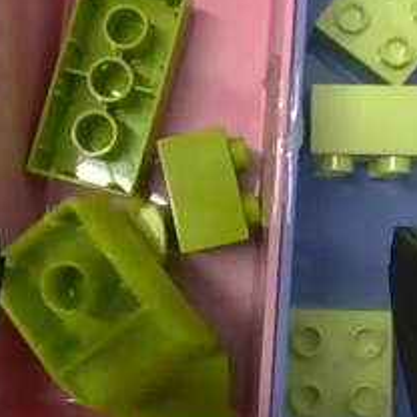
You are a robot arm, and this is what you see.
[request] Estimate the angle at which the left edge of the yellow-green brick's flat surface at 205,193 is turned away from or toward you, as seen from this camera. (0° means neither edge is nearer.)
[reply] away by 1°
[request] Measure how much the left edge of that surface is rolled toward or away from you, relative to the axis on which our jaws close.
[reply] 0°
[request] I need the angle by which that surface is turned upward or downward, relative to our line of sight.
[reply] up by 3°
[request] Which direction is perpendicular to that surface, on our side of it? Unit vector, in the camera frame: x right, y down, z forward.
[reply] [-0.02, -0.03, -1.00]
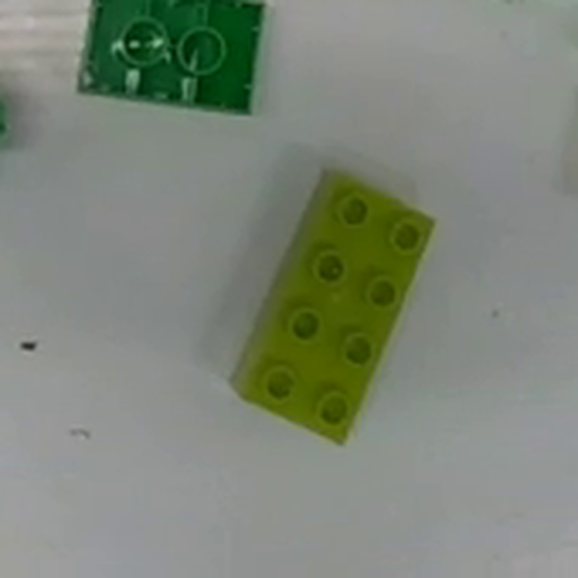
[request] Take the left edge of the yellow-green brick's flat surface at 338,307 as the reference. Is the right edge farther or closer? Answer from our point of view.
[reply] farther
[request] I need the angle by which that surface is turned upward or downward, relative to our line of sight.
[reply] down by 7°
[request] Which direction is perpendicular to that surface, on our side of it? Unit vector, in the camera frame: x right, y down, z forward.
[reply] [0.17, 0.11, -0.98]
